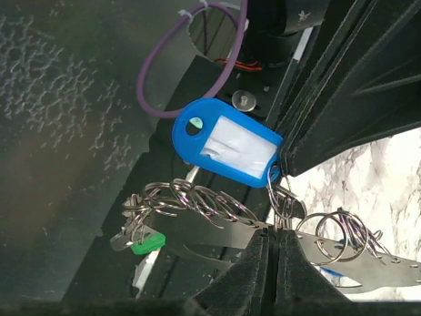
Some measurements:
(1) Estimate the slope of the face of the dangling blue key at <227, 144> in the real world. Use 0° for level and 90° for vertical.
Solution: 54°
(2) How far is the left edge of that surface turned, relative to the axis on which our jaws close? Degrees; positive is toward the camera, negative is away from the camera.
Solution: 36
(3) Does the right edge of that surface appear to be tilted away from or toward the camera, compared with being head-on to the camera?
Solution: Away
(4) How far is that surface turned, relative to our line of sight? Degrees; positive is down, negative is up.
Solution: 27
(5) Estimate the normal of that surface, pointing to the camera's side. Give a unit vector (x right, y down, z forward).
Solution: (0.42, 0.43, -0.80)
